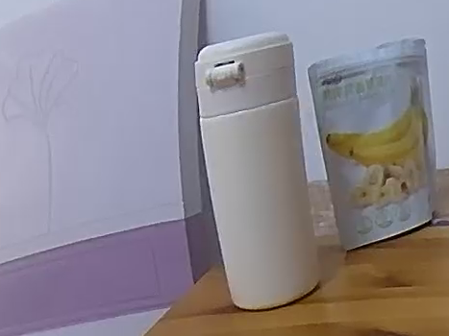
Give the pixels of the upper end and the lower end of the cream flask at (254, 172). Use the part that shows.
(238, 38) and (279, 306)

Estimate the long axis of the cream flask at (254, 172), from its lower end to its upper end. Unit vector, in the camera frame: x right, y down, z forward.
(-0.22, -0.95, -0.22)

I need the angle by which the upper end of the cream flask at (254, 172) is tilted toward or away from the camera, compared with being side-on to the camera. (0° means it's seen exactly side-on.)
Toward the camera by 14 degrees

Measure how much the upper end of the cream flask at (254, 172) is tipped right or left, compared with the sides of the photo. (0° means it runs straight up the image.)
Left by 9 degrees

